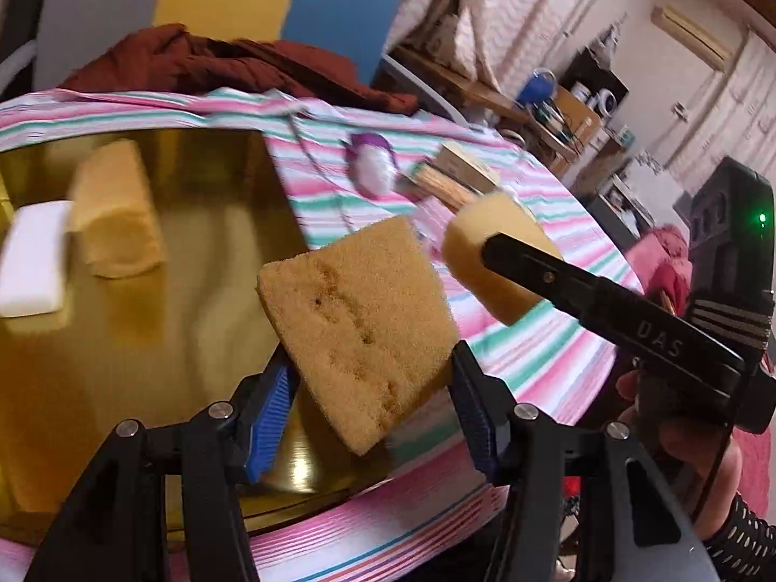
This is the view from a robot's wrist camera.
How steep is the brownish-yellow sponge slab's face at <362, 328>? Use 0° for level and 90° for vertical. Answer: 23°
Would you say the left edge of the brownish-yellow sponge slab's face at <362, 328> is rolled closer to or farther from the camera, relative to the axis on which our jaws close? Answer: Closer to the camera
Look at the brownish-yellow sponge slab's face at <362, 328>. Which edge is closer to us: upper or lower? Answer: The lower edge
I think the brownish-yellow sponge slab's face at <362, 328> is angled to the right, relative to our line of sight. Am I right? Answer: Yep
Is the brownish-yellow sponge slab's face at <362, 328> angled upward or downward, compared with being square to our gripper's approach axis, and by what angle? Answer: 40° upward
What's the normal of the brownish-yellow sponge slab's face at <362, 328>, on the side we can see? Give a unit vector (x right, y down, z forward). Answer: [0.22, -0.32, -0.92]
